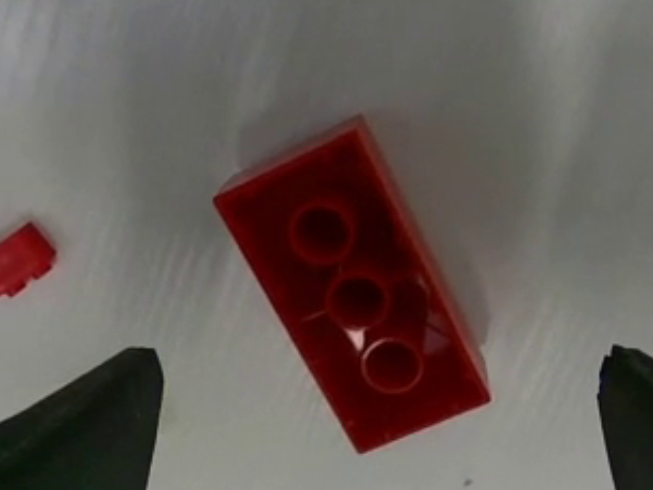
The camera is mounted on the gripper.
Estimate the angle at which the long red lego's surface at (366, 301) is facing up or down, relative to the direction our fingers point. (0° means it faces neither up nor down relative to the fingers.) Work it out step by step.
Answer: Normal (right, down, forward): [-0.06, 0.28, -0.96]
Fingers: [0.04, -0.75, 0.66]
Result: Up by 32 deg.
